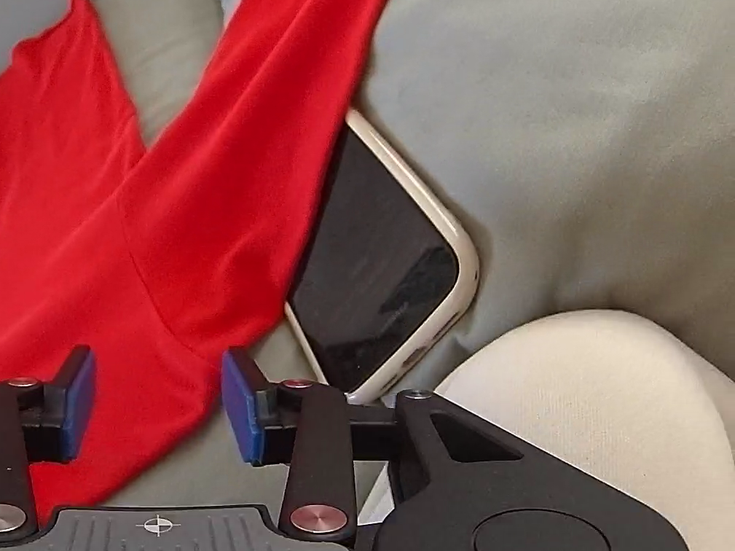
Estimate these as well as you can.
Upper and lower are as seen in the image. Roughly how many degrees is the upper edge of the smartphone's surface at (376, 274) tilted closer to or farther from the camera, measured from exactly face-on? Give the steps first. Normal (right, down, forward): x=-0.63, y=-0.15, z=-0.76
Result: Farther by 11°.
